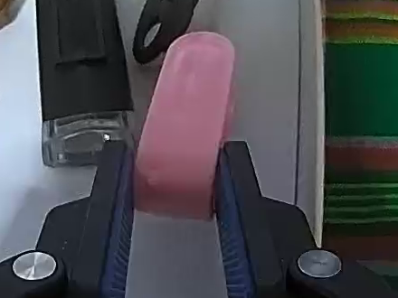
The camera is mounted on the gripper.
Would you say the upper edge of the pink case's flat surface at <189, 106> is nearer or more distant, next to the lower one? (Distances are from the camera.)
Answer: More distant
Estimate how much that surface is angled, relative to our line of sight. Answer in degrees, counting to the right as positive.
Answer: -6
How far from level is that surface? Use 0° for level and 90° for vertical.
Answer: 7 deg
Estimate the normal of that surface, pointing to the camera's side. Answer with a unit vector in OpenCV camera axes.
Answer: [-0.06, -0.56, -0.83]
